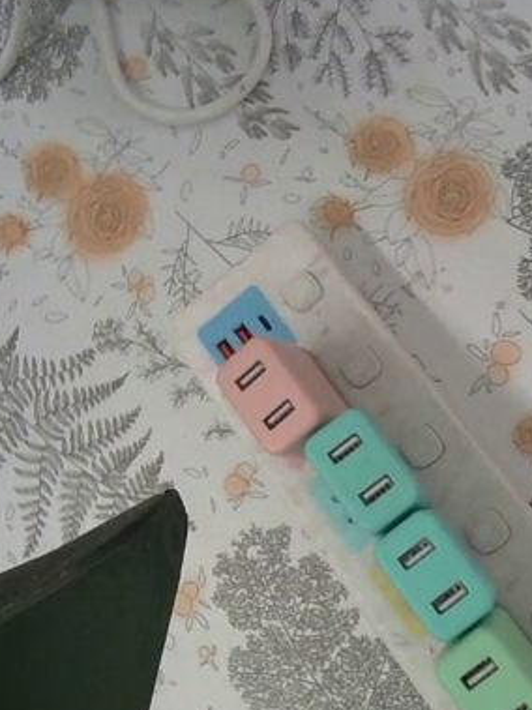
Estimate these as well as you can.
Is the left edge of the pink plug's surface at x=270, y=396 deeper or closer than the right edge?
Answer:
deeper
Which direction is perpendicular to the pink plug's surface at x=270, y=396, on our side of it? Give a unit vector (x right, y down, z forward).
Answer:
[-0.41, -0.15, -0.90]
